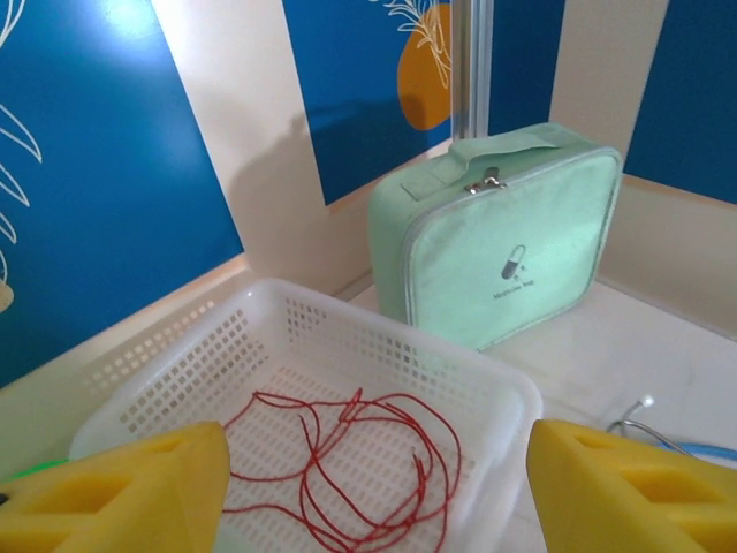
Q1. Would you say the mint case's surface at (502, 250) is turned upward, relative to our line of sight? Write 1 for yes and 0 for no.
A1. 0

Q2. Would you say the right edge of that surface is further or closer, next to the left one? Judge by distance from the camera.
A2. Further

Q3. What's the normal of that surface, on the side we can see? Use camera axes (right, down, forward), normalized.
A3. [0.43, 0.56, -0.71]

